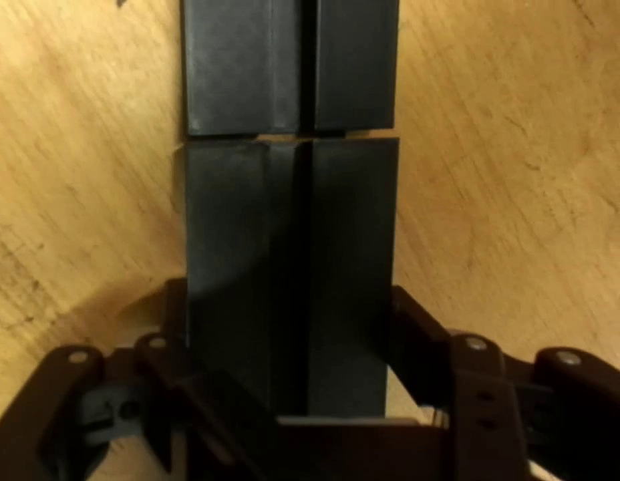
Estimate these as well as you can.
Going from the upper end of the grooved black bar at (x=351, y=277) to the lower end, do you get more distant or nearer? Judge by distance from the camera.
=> More distant.
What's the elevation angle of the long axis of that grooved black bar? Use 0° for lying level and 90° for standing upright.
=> 2 degrees.
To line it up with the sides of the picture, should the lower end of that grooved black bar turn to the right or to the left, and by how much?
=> Turn it 2 degrees to the right.
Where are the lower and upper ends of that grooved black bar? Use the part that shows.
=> (x=345, y=419) and (x=356, y=139)
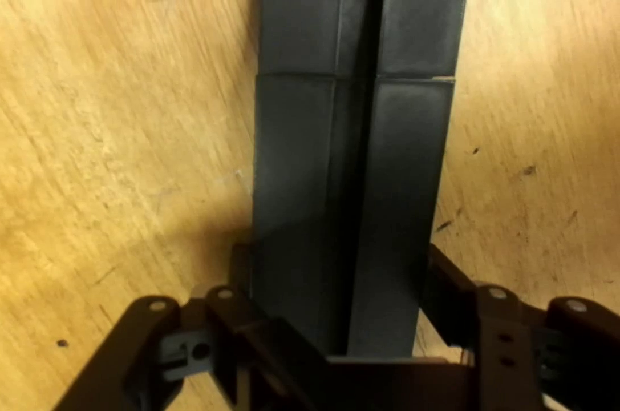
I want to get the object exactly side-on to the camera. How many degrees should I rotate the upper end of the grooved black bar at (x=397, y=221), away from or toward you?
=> Turn it 19 degrees away from me.
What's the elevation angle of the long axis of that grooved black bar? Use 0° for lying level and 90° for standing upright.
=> 0 degrees.
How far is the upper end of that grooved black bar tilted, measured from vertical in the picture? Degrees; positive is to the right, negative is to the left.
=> 7
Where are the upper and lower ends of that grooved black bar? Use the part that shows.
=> (x=415, y=79) and (x=379, y=362)
